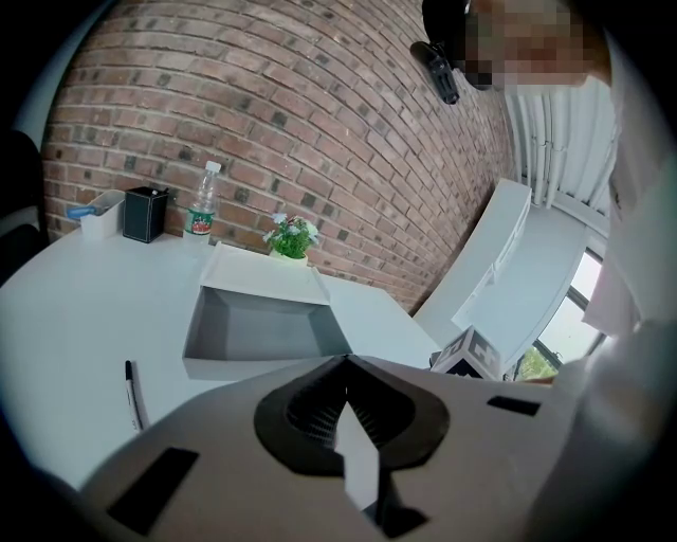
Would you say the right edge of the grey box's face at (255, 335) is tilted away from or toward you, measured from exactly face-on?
Away from me
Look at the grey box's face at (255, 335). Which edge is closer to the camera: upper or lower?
The lower edge
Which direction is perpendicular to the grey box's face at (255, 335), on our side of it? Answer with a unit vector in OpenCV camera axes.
[0.49, -0.80, -0.35]
